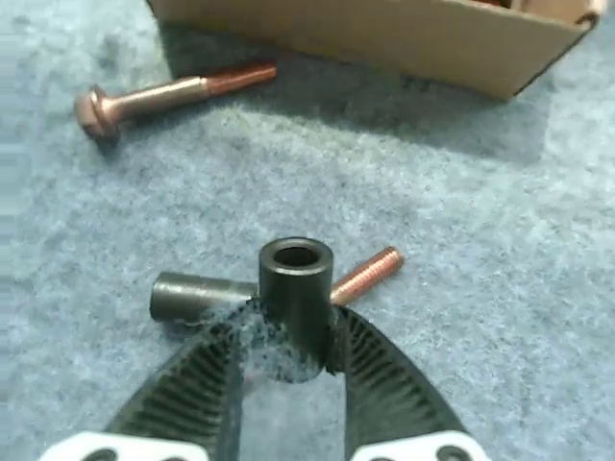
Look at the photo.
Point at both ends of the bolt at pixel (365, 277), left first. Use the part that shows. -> (332, 302) and (399, 252)
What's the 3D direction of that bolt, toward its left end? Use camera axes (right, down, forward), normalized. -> [-0.81, 0.56, -0.19]
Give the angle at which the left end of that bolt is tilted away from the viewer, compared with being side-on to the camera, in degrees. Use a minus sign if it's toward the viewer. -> -14
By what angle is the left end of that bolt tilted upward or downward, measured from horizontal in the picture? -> 37° down
